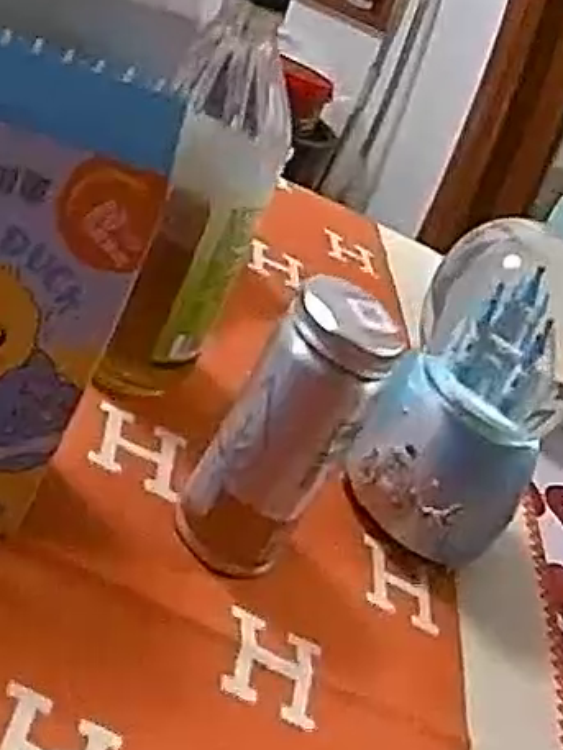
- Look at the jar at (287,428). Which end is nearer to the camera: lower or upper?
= the upper end
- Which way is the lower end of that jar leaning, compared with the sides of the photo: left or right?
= left
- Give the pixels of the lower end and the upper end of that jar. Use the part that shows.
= (203,563) and (360,288)
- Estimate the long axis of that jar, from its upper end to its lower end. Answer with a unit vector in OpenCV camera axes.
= (-0.46, 0.80, 0.38)
